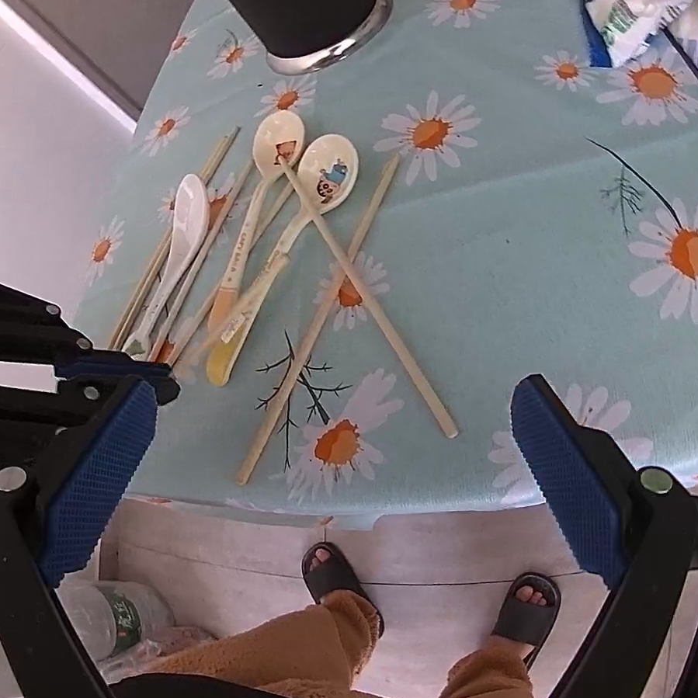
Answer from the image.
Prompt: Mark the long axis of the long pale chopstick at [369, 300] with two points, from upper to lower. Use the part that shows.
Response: [281, 164] and [455, 436]

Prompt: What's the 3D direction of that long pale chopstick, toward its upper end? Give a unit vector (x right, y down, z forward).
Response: [-0.44, -0.78, 0.44]

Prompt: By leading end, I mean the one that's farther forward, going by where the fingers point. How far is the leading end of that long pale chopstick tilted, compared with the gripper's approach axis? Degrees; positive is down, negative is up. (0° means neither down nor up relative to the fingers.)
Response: -34

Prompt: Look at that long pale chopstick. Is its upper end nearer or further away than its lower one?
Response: Further away.

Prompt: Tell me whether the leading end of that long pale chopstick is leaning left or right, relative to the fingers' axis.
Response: Left.

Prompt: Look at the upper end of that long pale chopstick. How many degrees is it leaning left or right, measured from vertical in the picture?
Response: Left by 32 deg.

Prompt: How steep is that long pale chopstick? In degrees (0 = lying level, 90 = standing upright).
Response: 3 deg.

